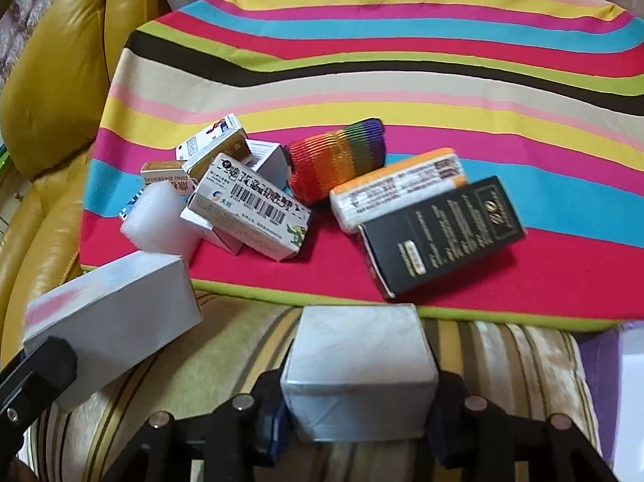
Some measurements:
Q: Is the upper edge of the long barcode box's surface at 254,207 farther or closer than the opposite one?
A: farther
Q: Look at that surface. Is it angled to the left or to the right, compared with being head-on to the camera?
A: to the right
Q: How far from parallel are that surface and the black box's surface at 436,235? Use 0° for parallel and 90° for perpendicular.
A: 41°
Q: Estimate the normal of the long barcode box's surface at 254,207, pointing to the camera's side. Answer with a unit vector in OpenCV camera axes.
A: [0.54, -0.25, -0.80]
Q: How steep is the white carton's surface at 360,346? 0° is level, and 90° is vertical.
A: 34°
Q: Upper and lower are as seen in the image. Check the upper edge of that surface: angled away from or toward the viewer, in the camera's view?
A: away from the viewer
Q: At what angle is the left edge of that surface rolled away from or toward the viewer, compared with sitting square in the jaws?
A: 1° toward the viewer
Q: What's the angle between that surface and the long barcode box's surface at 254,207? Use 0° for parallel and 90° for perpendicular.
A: 58°
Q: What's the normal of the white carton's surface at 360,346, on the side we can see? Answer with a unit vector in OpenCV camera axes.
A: [-0.04, -0.91, -0.41]
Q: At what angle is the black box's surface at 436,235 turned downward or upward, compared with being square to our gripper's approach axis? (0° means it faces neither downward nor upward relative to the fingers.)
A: 23° upward
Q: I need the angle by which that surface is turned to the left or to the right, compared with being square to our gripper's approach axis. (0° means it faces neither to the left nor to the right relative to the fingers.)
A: 0°
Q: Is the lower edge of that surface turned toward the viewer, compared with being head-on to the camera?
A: yes
